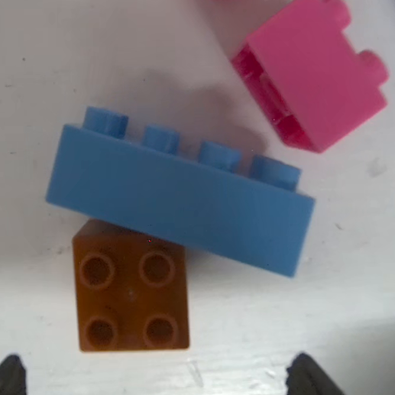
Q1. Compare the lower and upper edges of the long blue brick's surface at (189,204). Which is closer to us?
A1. Upper

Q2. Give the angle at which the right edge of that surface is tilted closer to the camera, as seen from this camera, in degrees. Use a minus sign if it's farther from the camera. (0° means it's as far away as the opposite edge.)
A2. -1

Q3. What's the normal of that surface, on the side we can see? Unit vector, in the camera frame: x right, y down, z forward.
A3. [0.04, 0.21, -0.98]

